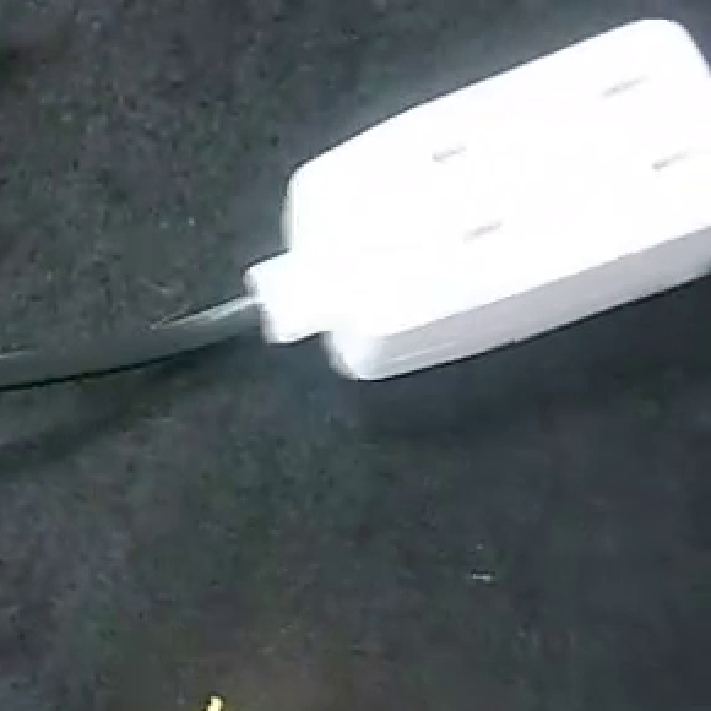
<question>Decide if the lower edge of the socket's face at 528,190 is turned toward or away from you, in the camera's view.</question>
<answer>Toward.</answer>
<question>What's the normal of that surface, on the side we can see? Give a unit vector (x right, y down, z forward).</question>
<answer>(0.07, -0.36, -0.93)</answer>
